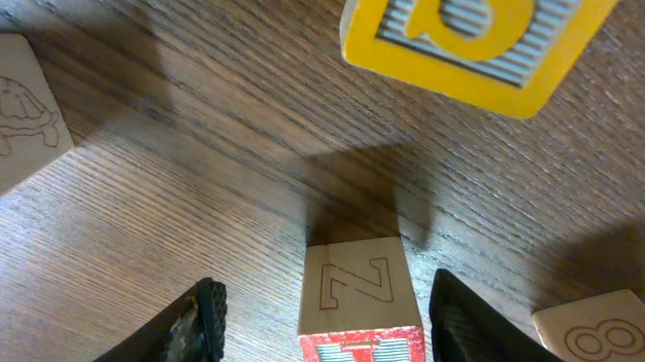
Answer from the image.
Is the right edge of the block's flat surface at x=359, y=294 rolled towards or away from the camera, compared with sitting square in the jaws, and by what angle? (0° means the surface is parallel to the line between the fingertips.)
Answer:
towards the camera by 11°
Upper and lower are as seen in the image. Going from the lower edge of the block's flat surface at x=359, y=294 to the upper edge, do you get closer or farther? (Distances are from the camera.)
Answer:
farther
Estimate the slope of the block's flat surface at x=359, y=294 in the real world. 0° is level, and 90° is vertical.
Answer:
89°
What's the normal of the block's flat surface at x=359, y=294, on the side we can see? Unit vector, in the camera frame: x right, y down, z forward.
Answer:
[-0.17, -0.84, -0.52]
